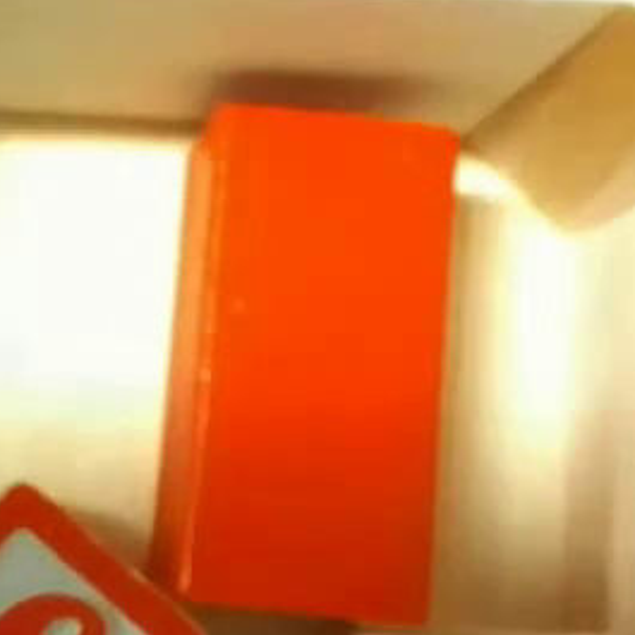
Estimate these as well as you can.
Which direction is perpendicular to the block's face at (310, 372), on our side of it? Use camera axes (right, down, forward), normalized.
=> [0.24, -0.12, -0.96]
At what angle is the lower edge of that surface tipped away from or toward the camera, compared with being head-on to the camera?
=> 5° toward
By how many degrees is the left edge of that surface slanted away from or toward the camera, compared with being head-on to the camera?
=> 14° toward
